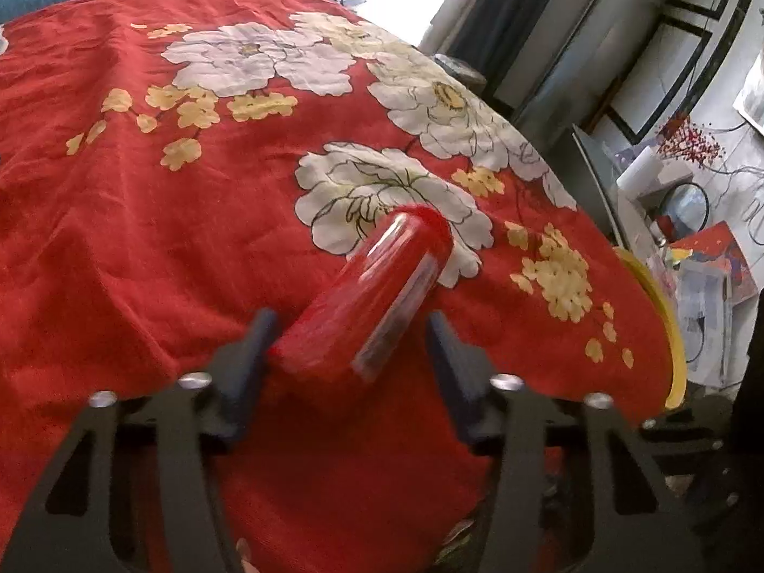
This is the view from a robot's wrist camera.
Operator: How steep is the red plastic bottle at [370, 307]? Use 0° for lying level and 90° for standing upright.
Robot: 4 degrees
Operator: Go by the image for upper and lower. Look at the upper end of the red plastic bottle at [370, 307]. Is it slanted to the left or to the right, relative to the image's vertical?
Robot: to the right
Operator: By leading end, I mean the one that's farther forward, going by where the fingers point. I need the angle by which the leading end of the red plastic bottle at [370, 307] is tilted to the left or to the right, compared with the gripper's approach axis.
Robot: 35 degrees to the right
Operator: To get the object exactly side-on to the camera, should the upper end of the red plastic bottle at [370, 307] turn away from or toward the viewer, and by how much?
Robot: turn it 33 degrees toward the viewer
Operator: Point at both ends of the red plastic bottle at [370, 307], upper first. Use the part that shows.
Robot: [434, 208] and [302, 403]
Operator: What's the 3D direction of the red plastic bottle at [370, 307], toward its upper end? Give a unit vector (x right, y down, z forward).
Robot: (0.46, -0.70, 0.54)
